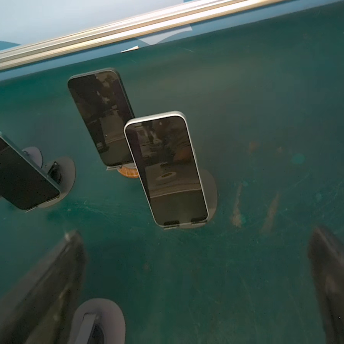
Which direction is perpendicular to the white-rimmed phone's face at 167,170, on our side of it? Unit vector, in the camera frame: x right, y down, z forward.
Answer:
(-0.09, 0.62, -0.78)
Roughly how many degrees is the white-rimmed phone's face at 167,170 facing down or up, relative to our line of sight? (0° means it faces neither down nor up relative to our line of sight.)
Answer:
39 deg down.
